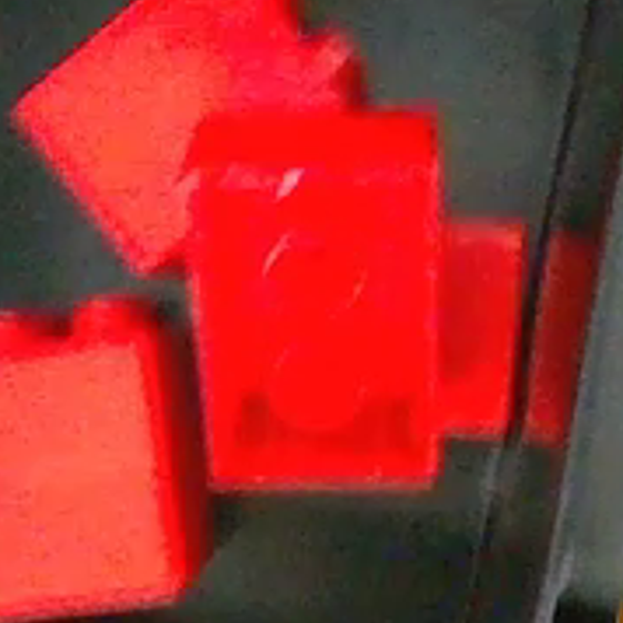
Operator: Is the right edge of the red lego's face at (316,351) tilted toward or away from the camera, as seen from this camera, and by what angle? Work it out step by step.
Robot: Normal (right, down, forward): (0.02, 0.24, -0.97)
Result: 1° away from the camera
